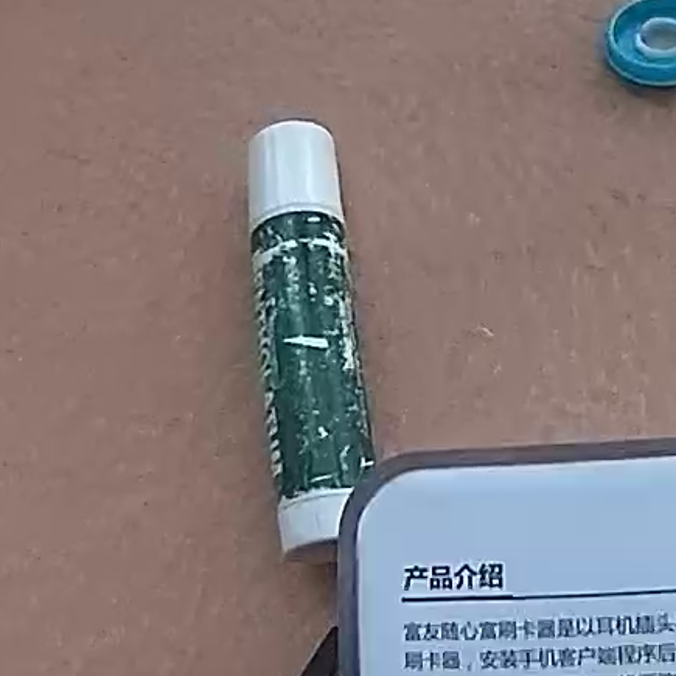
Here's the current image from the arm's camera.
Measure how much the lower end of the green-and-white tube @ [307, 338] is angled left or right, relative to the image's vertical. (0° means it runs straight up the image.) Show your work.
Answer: Ends: lower [334, 554]; upper [292, 121]
Result: 5 deg right
